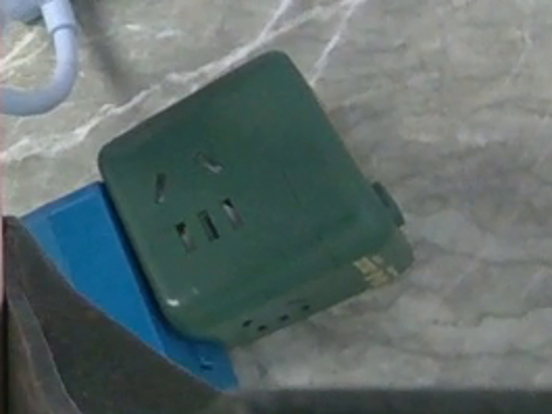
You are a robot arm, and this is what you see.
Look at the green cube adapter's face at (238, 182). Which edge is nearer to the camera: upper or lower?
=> lower
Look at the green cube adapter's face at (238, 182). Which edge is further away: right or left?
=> left
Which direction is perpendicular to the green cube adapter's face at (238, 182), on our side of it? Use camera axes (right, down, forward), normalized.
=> (-0.18, -0.18, -0.97)
